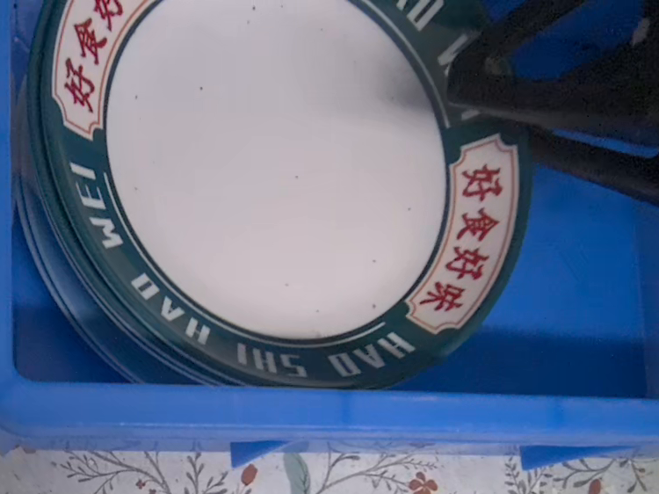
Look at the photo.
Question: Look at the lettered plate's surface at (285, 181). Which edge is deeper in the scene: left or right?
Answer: Right.

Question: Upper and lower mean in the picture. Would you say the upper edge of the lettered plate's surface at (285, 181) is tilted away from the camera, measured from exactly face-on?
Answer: Yep.

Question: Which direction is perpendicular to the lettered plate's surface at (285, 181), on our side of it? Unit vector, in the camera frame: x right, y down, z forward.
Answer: (0.44, -0.43, -0.79)

